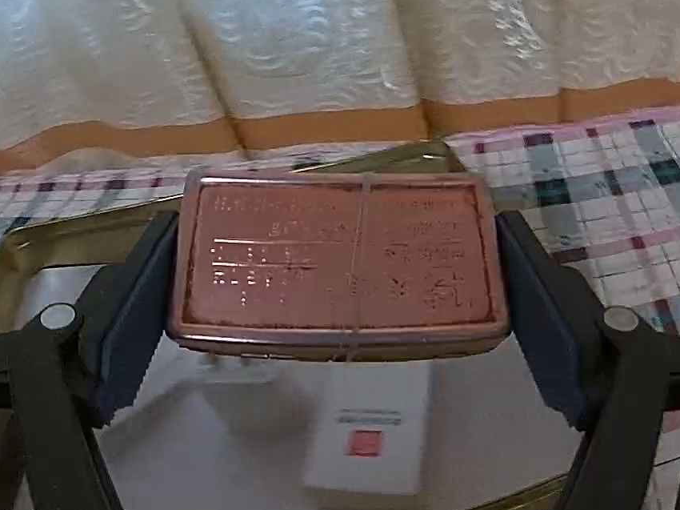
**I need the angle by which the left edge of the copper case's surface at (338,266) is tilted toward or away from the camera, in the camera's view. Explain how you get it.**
Normal (right, down, forward): (0.02, -0.40, -0.92)
Result: Toward by 1°.

